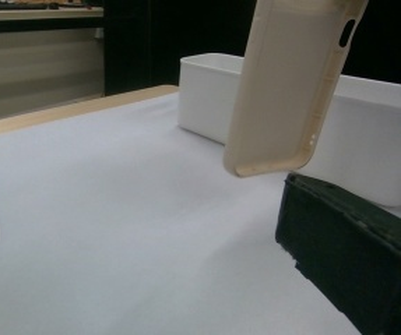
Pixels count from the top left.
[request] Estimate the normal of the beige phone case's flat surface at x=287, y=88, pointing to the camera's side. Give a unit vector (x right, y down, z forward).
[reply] (0.58, 0.39, -0.71)
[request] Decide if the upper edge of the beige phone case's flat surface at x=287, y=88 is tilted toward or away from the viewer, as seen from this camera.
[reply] toward
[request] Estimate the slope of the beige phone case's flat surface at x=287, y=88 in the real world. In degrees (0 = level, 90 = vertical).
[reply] 82 degrees
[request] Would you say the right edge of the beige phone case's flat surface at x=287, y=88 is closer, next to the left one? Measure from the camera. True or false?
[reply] false
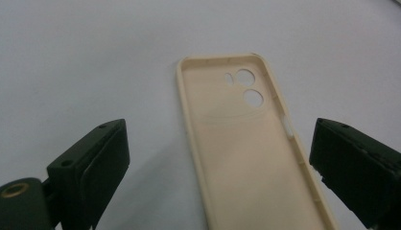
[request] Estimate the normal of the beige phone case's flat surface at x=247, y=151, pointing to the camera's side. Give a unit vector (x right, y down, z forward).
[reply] (0.20, -0.40, -0.90)
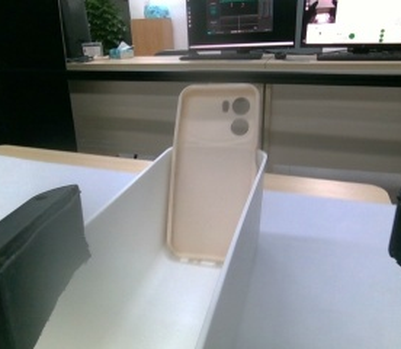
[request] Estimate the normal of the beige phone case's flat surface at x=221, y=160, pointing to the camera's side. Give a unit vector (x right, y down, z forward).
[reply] (-0.20, -0.11, -0.97)
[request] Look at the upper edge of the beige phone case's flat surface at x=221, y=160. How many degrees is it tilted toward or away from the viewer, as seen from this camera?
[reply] away by 9 degrees
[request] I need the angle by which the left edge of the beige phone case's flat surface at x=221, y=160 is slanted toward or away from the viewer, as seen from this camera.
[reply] away by 8 degrees
